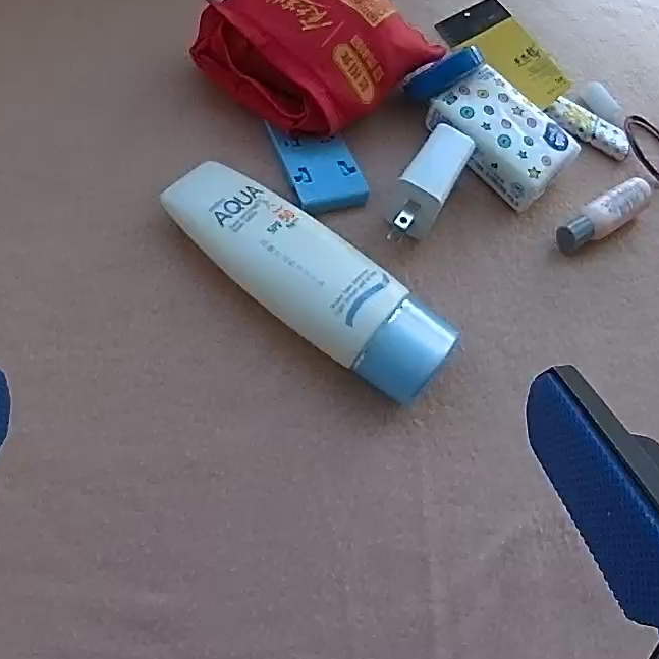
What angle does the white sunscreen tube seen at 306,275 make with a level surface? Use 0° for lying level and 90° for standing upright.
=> 3°.
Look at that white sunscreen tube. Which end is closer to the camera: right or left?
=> The right end.
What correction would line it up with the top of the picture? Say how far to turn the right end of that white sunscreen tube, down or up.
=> Turn it up by 38°.
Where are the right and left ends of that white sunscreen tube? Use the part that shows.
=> 437,375 and 176,173
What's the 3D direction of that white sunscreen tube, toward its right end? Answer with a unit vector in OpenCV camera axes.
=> (0.77, 0.61, -0.16)
